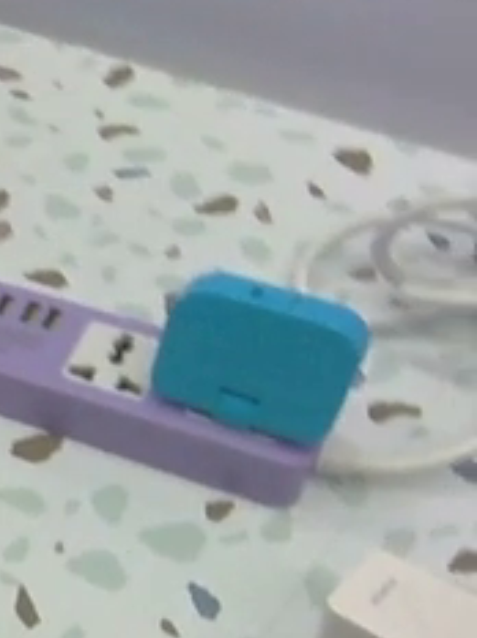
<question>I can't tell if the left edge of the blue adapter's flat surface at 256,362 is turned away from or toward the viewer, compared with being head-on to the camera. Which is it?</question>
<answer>Away from the viewer.</answer>
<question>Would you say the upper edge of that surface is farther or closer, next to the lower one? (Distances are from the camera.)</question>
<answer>Closer.</answer>
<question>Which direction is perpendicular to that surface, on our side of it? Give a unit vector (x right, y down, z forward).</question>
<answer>x=-0.28, y=0.51, z=-0.81</answer>
